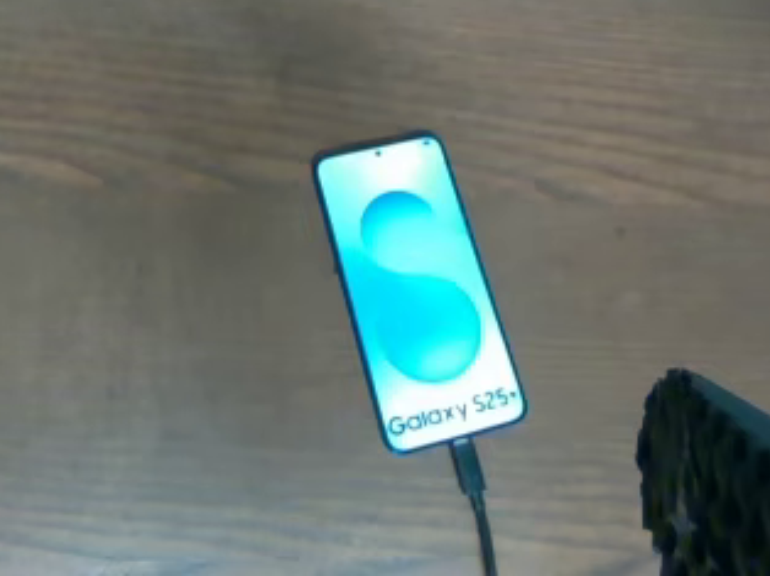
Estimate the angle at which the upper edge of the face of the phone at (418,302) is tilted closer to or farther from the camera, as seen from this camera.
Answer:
farther by 10 degrees
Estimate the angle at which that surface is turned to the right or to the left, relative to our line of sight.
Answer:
right by 12 degrees
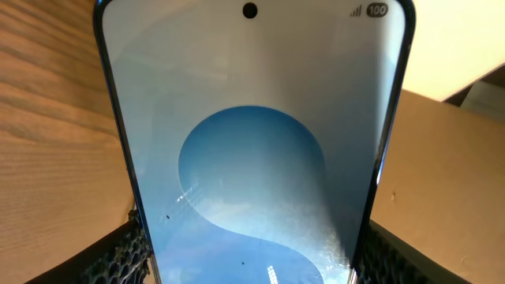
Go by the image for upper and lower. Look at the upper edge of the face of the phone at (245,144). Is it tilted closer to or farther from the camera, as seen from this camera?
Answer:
closer
